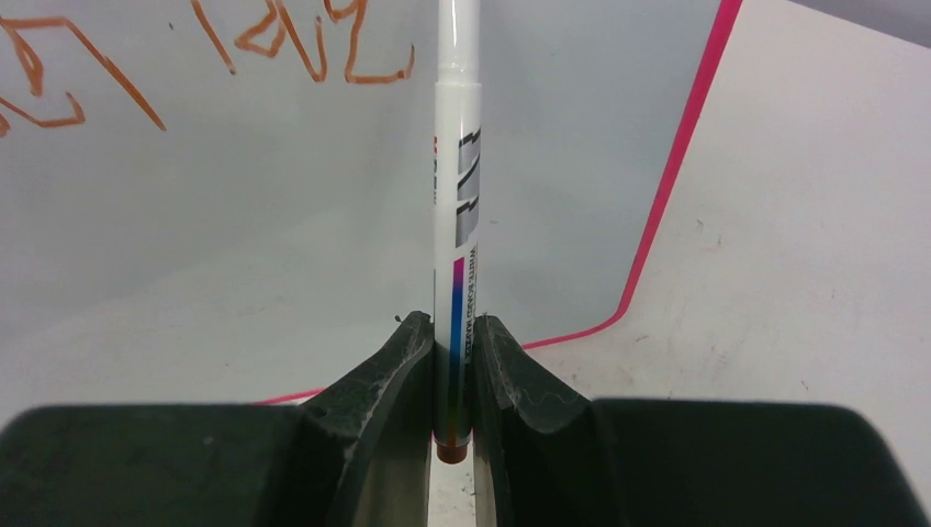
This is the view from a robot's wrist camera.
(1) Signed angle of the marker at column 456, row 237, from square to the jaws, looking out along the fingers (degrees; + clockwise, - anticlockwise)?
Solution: 1
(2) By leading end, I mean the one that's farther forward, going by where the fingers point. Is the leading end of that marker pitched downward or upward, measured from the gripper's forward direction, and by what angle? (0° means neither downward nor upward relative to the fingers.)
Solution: up by 51 degrees
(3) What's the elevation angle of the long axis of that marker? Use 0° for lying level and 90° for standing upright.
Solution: 16 degrees
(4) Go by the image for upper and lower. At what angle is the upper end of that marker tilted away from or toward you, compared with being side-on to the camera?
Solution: toward by 10 degrees
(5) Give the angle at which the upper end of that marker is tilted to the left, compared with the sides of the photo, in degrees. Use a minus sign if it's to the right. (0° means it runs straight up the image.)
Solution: -1
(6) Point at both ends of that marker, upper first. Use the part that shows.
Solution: column 461, row 0 and column 452, row 463
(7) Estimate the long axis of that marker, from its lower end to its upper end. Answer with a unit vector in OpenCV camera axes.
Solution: x=0.02, y=-0.98, z=-0.20
